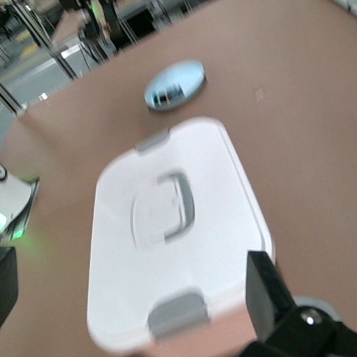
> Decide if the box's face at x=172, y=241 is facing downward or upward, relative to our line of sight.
Up.
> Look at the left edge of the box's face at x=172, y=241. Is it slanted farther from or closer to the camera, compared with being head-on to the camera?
Farther.
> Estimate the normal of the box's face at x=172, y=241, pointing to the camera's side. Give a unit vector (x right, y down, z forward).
[-0.45, -0.63, -0.63]
